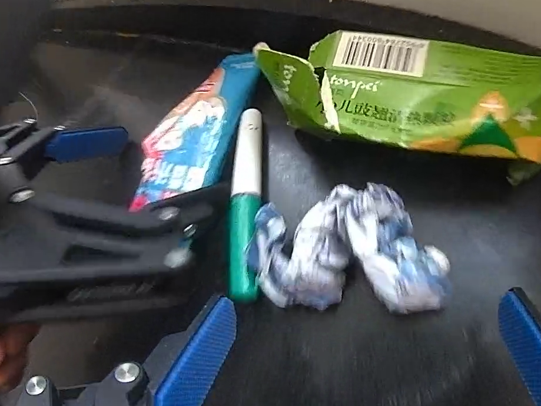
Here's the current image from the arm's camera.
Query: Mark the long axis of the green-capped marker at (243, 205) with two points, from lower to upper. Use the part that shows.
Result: (238, 301) and (254, 108)
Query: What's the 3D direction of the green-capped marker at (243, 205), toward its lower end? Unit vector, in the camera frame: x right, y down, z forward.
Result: [-0.05, 0.91, -0.41]
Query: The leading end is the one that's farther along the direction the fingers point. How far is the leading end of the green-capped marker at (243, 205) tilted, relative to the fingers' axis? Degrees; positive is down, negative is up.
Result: -51
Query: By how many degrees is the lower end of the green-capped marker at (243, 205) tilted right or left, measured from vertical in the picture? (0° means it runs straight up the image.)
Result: left by 5°
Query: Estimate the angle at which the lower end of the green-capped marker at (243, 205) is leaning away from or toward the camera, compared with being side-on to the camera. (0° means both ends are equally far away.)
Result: toward by 25°
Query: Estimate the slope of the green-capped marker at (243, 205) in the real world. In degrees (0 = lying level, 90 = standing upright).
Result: 0°
